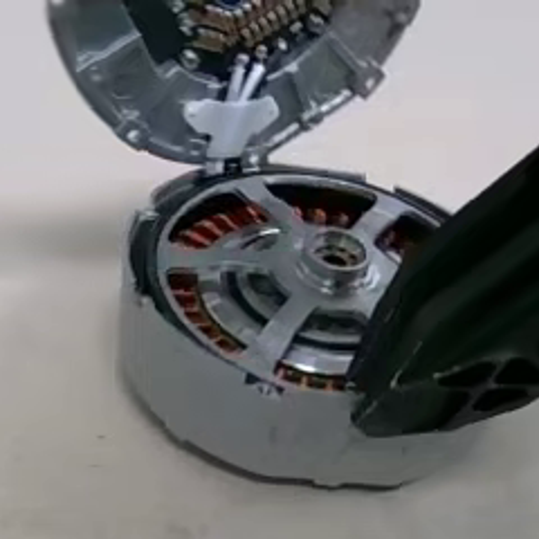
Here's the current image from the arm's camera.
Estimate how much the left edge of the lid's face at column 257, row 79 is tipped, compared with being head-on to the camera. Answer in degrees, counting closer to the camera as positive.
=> 11
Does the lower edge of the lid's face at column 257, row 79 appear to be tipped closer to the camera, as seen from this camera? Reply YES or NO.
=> NO
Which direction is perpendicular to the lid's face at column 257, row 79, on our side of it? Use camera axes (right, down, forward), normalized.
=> x=0.18, y=0.61, z=-0.77
